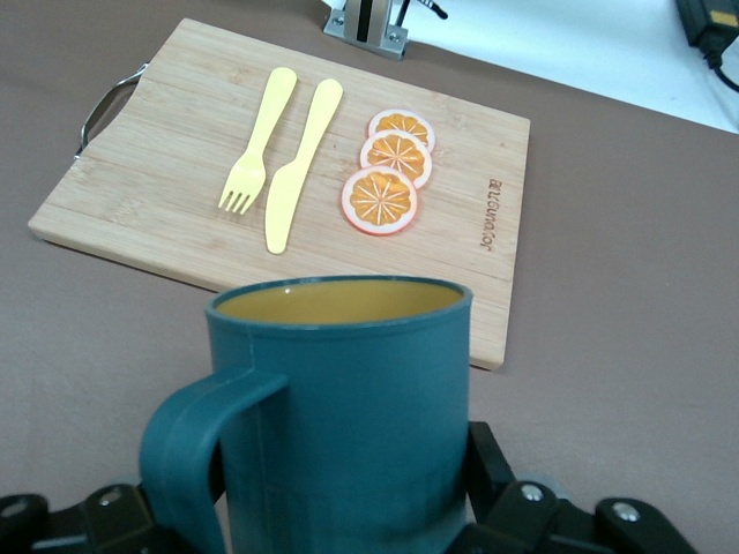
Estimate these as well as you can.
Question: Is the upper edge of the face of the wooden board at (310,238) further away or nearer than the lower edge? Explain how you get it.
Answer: Normal (right, down, forward): (0.13, -0.45, -0.89)
Result: further away

